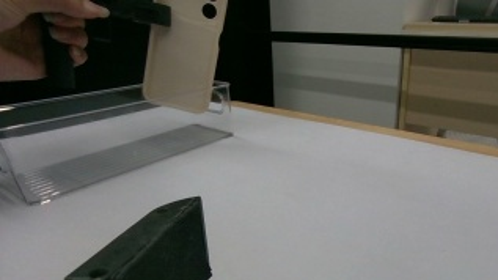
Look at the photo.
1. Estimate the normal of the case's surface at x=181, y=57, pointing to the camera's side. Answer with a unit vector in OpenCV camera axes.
x=-0.02, y=-0.08, z=-1.00
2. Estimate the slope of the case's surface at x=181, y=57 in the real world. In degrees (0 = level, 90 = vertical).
66°
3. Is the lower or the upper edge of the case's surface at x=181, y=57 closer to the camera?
Lower
